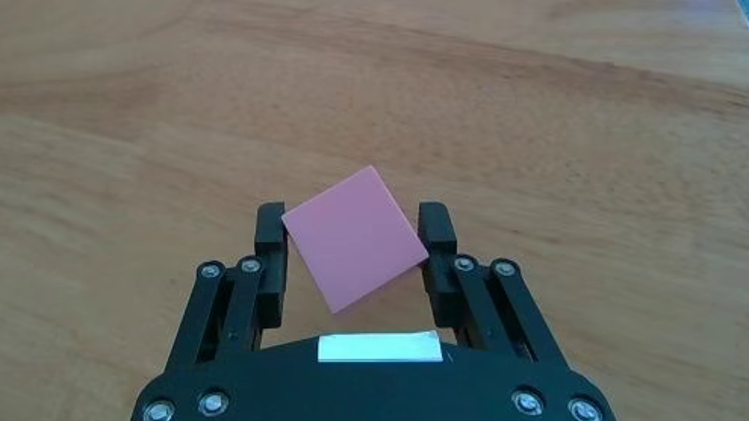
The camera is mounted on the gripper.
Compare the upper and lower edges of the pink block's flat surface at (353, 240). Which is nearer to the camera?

Lower

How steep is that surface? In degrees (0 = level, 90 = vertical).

2°

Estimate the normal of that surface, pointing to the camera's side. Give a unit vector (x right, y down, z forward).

(-0.02, -0.29, -0.96)

